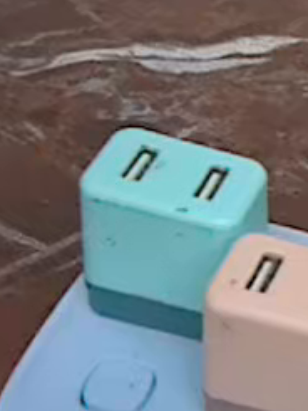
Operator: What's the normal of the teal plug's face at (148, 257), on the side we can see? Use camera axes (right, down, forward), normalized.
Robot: (-0.45, 0.60, -0.66)
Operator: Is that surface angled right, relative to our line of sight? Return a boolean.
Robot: false
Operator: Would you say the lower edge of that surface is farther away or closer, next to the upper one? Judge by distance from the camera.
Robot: farther away
